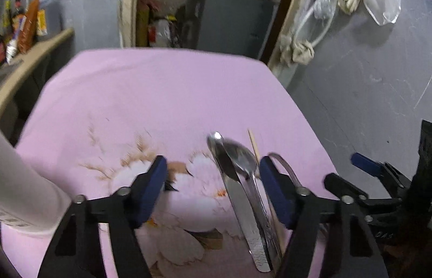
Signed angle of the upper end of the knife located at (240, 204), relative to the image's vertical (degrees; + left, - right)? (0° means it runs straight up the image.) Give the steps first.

Ends: upper (213, 133); lower (268, 272)
Result: 22

